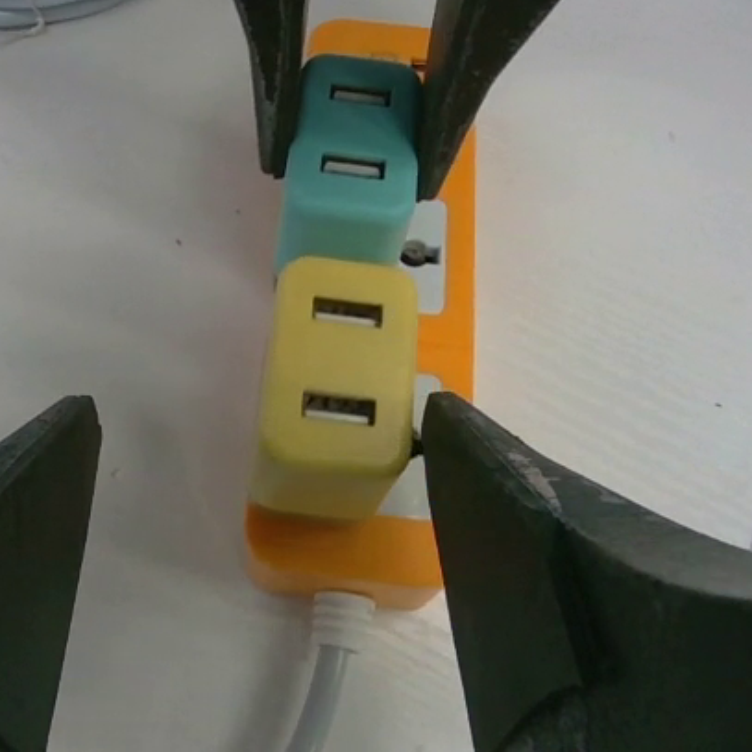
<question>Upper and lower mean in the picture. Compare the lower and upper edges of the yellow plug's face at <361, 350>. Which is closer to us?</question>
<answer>Lower.</answer>
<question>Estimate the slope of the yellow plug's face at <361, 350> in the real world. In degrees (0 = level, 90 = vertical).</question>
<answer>6°.</answer>
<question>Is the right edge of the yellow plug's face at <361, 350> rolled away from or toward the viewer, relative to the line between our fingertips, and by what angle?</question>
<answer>0°.</answer>
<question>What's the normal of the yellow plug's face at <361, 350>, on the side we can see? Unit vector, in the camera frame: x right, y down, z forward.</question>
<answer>(0.12, -0.27, -0.95)</answer>
